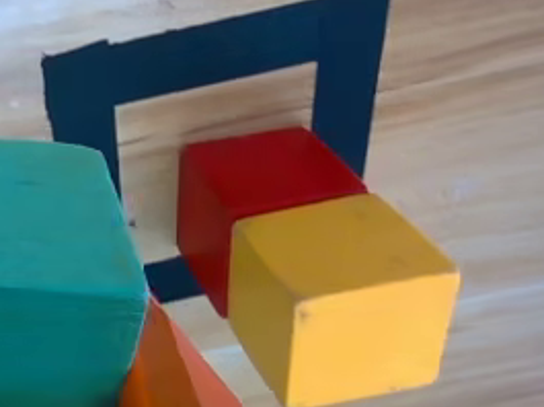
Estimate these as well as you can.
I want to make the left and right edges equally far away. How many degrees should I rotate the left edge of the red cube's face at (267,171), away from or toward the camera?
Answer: Turn it 6 degrees away from the camera
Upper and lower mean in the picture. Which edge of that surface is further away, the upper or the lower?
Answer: Upper
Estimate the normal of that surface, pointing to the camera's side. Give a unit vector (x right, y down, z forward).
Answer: (0.06, -0.83, -0.56)
